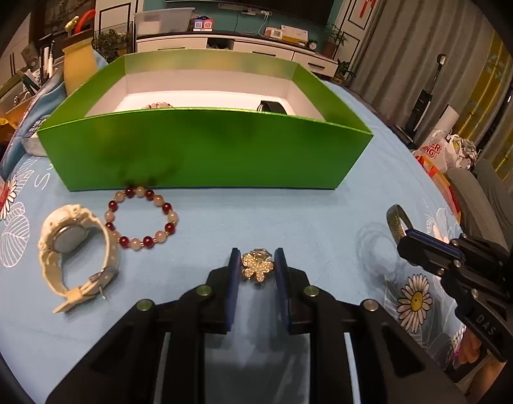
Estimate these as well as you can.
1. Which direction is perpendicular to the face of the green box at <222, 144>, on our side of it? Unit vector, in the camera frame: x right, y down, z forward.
[0.16, 0.82, -0.54]
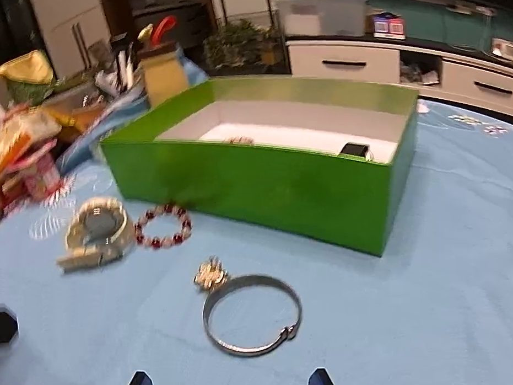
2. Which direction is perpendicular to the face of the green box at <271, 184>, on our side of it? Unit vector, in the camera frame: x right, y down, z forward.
[-0.47, 0.53, -0.71]
